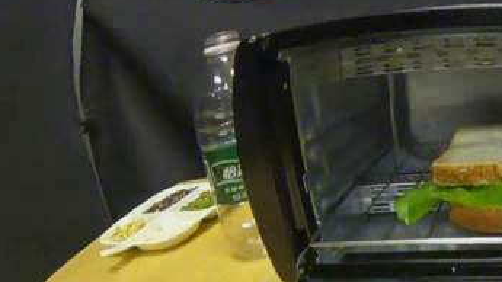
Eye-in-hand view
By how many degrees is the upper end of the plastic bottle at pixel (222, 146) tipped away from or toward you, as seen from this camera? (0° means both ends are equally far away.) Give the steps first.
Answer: Ends: upper (214, 33); lower (247, 260)
Axis, lower to upper (right, down, forward): x=-0.19, y=-0.98, z=-0.05
Result: 3° toward
